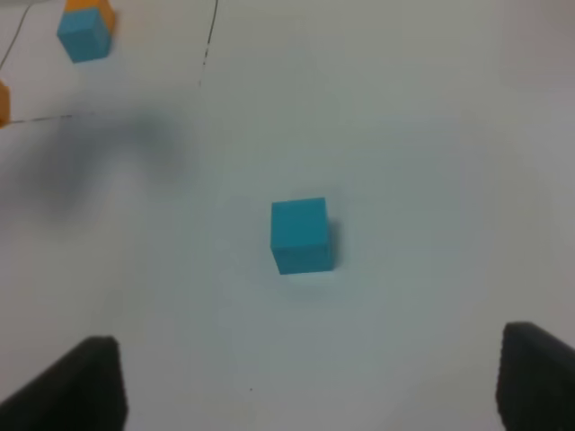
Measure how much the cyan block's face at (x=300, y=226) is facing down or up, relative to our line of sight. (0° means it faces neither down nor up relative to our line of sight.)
up by 34 deg
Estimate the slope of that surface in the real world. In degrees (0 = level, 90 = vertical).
2 deg
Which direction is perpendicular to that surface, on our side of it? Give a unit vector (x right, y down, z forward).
(-0.11, -0.58, -0.81)
